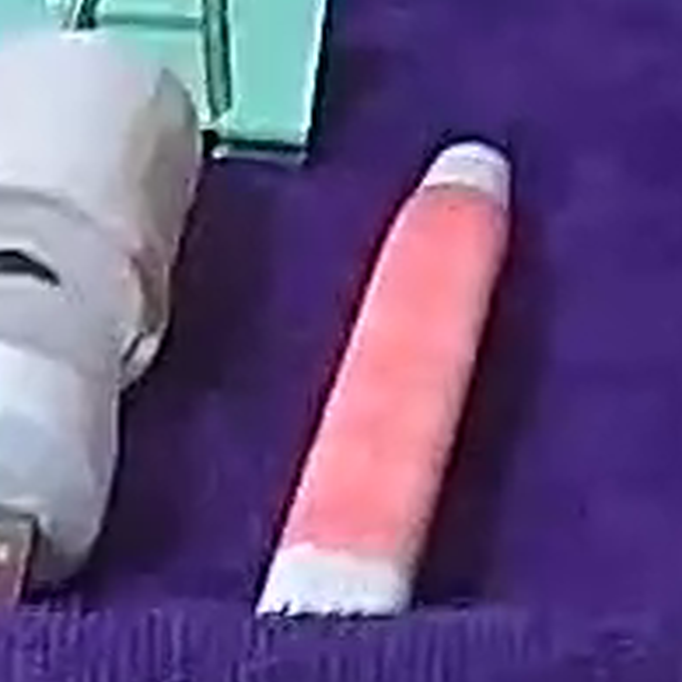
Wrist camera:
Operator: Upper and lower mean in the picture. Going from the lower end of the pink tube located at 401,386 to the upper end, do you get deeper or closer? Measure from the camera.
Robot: Deeper.
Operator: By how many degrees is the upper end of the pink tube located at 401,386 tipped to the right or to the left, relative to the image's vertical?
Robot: 17° right.
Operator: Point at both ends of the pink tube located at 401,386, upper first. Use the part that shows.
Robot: 478,143 and 327,631
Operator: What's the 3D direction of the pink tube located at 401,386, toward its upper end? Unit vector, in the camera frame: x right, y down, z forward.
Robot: (0.19, -0.57, 0.80)
